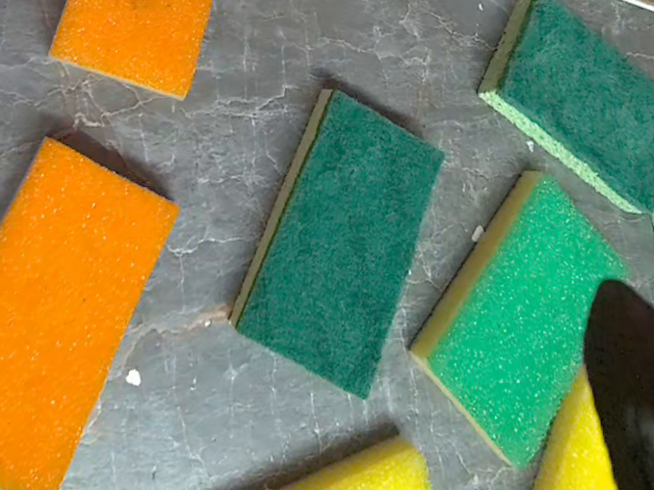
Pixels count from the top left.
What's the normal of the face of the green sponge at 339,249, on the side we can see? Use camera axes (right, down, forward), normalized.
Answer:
[0.36, 0.10, -0.93]
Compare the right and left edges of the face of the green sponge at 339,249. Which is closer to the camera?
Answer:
the left edge
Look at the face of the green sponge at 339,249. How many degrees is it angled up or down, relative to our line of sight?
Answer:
down by 7°
